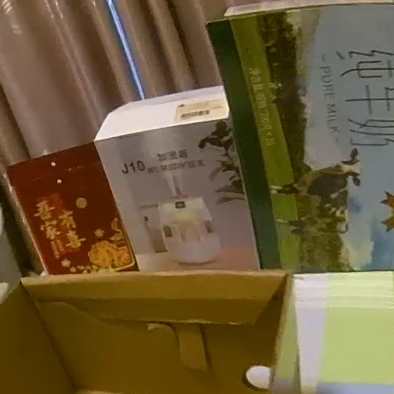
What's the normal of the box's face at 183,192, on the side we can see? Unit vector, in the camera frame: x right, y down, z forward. (-0.14, 0.45, -0.88)
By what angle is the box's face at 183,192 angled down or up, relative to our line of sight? 27 deg down
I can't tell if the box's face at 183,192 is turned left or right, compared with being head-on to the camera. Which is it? left
